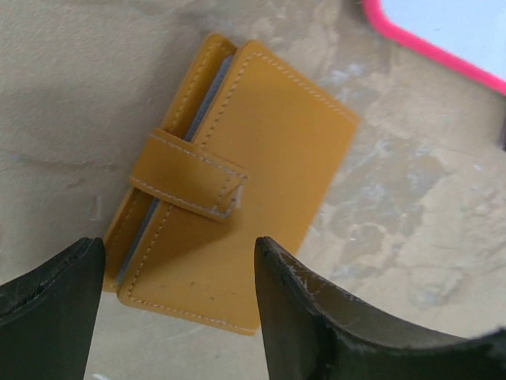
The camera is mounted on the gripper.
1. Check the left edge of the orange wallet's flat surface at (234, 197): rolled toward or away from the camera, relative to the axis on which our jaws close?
toward the camera
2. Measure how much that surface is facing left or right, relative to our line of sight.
30 degrees right
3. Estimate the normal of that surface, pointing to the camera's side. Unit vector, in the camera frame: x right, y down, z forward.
x=0.51, y=0.26, z=-0.82
